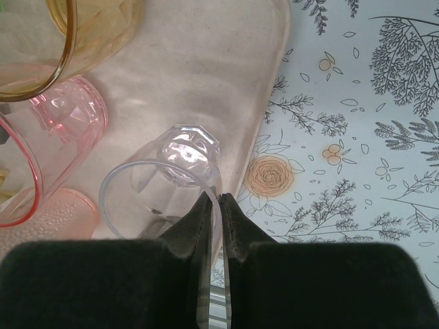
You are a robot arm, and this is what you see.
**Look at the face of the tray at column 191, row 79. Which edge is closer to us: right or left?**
Right

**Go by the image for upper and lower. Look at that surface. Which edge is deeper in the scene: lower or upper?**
Lower

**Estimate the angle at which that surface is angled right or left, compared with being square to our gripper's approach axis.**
Left by 8 degrees

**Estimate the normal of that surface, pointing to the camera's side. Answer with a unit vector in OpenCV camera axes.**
[-0.15, 0.46, -0.87]

